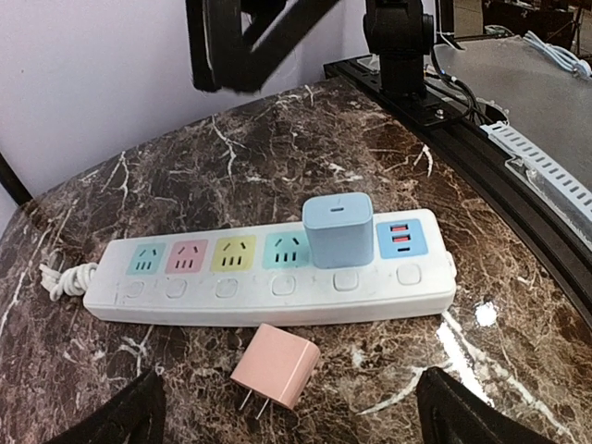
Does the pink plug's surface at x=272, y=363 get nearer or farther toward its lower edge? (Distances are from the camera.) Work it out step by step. Normal (right, down, forward): (-0.17, -0.68, -0.71)
Result: Nearer.
